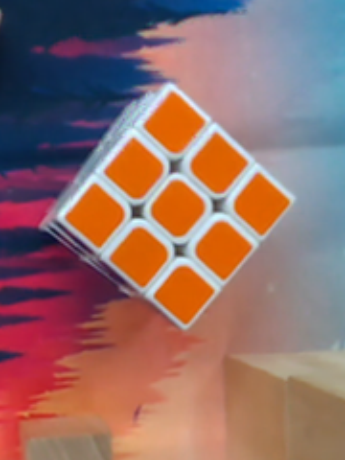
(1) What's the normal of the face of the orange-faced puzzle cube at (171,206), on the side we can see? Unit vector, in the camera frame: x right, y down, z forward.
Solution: [0.25, 0.04, -0.97]
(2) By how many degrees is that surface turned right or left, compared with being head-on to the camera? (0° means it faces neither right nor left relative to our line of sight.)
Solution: 14 degrees right
